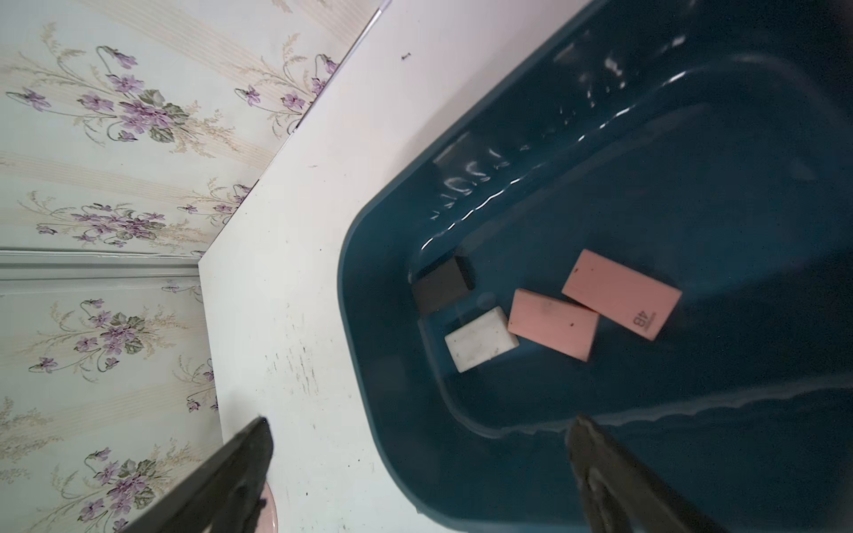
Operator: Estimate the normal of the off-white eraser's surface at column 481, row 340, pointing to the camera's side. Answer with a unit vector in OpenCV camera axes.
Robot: x=-0.59, y=0.00, z=-0.81
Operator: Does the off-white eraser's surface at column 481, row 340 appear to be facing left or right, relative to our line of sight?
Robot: left
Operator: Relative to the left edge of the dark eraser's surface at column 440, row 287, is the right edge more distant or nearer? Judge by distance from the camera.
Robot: nearer
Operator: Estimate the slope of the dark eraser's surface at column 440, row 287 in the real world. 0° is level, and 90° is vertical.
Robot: 2 degrees
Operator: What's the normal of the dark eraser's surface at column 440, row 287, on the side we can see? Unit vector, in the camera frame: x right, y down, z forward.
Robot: x=-0.60, y=0.03, z=-0.80
